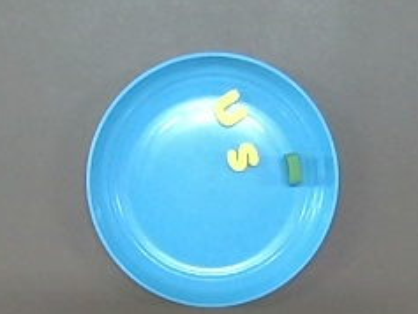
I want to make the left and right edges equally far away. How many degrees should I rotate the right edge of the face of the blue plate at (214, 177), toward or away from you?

turn it toward me by 2 degrees

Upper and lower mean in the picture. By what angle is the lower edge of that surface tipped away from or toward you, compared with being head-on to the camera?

away by 3 degrees

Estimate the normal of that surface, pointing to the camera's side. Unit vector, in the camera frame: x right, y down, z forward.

(0.02, 0.02, -1.00)

